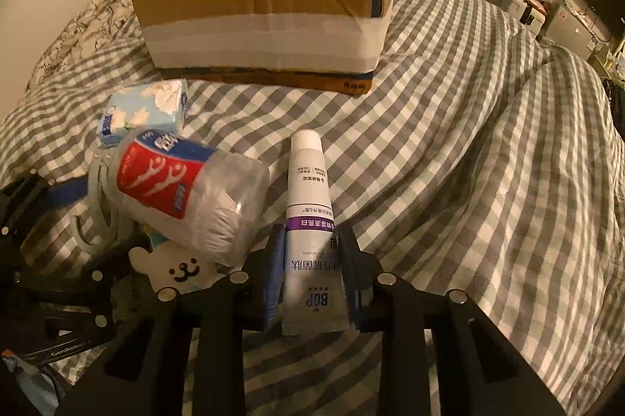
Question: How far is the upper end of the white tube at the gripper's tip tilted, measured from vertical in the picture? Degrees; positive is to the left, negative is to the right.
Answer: 4

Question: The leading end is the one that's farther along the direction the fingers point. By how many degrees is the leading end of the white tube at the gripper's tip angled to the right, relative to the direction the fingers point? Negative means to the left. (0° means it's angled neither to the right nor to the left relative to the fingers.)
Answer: -5

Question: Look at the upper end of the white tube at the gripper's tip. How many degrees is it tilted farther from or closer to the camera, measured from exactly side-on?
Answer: 30° farther

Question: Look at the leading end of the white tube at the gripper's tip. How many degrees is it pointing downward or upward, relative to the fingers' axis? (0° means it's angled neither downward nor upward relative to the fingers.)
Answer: 35° up

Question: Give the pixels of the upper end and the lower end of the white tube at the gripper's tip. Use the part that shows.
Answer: (304,130) and (317,334)

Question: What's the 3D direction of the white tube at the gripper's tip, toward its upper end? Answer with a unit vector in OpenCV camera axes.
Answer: [-0.06, -0.86, 0.51]

